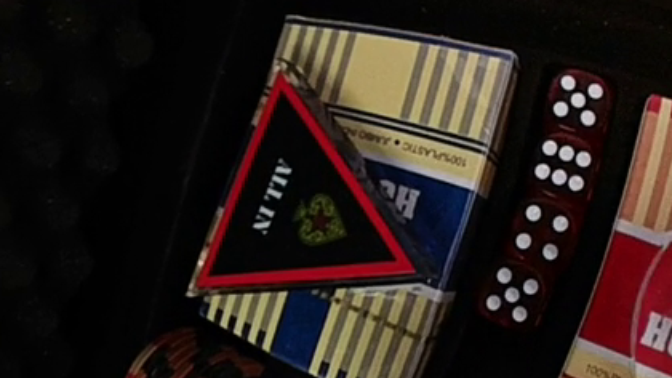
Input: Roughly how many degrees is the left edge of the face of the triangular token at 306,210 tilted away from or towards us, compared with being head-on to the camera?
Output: Away by 29°.
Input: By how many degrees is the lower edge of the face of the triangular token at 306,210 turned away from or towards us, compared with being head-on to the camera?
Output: Towards by 7°.
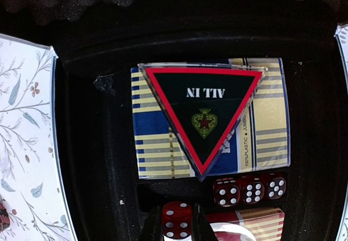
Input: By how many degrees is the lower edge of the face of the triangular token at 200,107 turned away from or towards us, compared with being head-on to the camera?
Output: Towards by 4°.
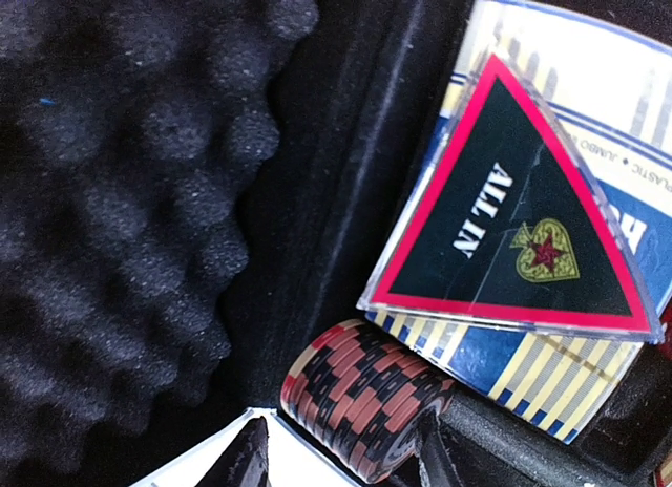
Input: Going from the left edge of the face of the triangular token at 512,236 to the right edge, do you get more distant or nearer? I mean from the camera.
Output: Nearer.
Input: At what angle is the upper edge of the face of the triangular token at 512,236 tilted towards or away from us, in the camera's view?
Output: Towards by 4°.
